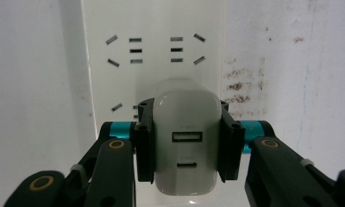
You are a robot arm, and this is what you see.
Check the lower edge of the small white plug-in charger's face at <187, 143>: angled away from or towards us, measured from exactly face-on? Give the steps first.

Normal (right, down, forward): (0.07, 0.21, -0.97)
Result: Away

